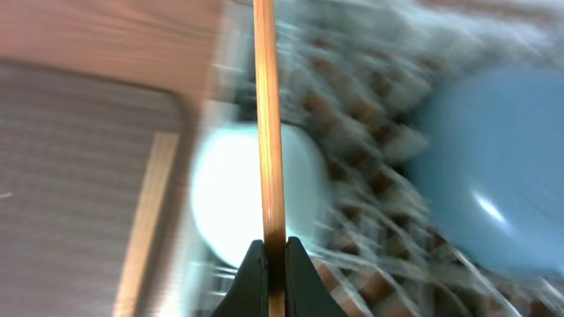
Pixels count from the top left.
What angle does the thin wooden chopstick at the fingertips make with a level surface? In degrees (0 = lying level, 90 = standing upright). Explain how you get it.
Ends: lower (278, 316); upper (263, 0)
Axis, upper to lower (right, down, forward): [0.05, 1.00, -0.01]
Up: [0.03, -0.25, -0.97]
Result: 14°.
